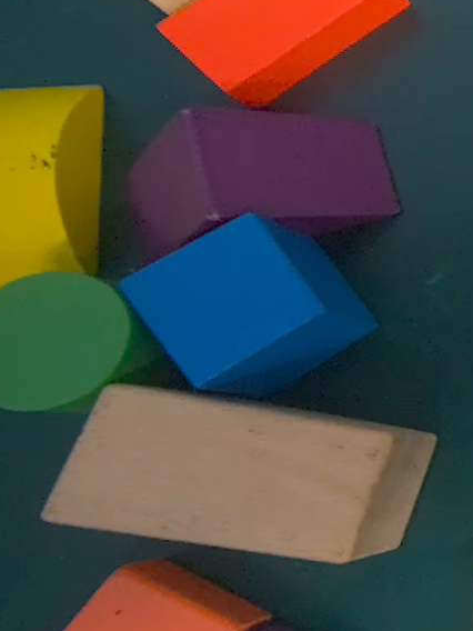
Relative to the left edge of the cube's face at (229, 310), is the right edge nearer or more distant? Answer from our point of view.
nearer
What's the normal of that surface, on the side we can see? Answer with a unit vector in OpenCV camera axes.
(-0.47, -0.10, -0.88)
